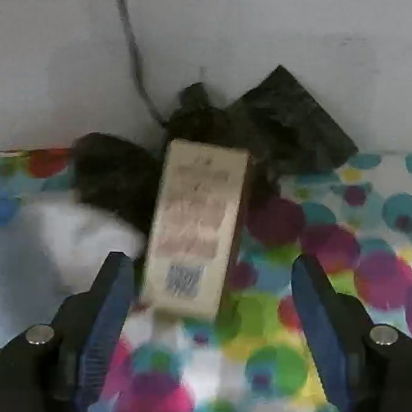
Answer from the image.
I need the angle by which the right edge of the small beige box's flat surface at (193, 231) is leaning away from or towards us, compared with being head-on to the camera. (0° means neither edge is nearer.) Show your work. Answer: Normal (right, down, forward): (-0.10, -0.09, -0.99)
Result: 8° towards us
